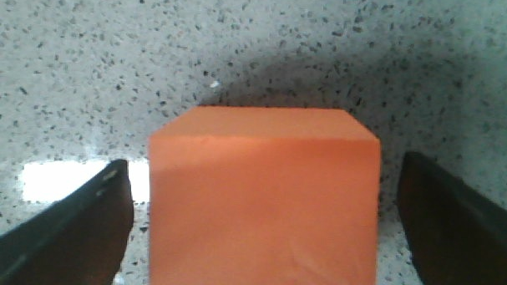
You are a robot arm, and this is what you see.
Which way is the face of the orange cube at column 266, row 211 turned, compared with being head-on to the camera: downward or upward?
downward

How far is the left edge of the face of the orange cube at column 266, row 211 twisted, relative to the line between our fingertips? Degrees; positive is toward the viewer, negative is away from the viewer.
0

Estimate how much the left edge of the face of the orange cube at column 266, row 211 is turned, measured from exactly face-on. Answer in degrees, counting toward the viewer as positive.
-1

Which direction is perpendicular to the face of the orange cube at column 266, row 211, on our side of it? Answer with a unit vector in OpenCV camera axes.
[-0.05, 0.16, -0.99]

